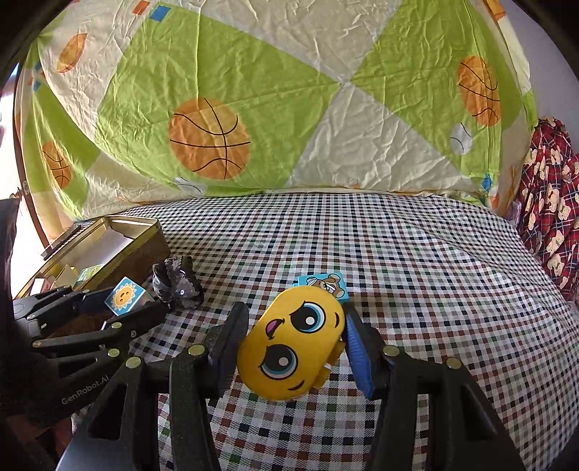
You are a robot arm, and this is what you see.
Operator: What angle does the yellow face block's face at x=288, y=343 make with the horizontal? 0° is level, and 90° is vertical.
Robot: 14°
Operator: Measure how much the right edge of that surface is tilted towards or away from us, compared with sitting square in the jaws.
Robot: towards by 1°
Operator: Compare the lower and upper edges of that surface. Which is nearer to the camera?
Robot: lower
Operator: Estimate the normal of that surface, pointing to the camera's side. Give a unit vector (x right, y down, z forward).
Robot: [-0.03, -0.70, -0.71]
